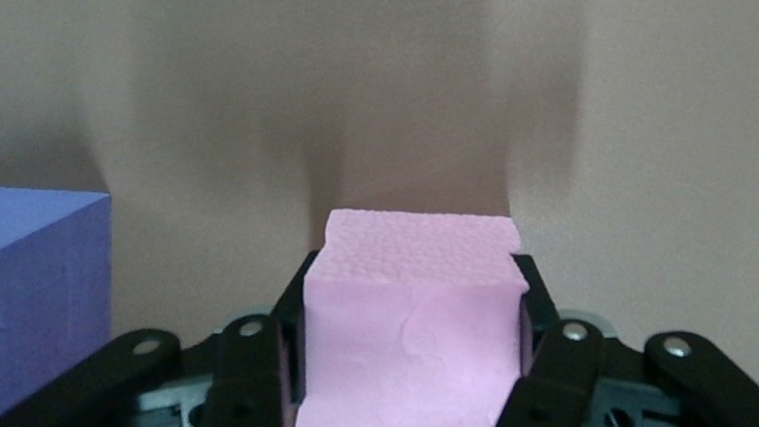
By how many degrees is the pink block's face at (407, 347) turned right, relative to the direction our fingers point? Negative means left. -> 7
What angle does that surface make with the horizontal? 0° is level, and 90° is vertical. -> 6 degrees
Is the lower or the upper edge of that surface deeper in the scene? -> the lower edge
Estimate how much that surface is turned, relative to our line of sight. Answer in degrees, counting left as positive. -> -3
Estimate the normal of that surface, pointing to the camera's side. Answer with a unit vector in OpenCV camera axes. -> x=0.00, y=0.28, z=-0.96
